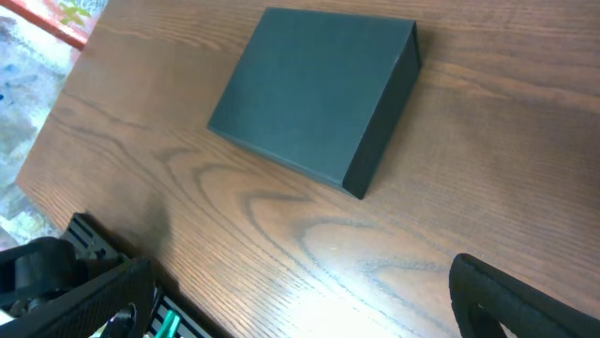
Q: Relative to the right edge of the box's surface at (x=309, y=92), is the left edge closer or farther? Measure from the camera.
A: Farther.
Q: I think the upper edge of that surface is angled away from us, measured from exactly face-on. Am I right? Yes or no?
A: Yes.
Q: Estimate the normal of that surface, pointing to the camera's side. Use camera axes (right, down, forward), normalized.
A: (-0.43, -0.25, -0.87)
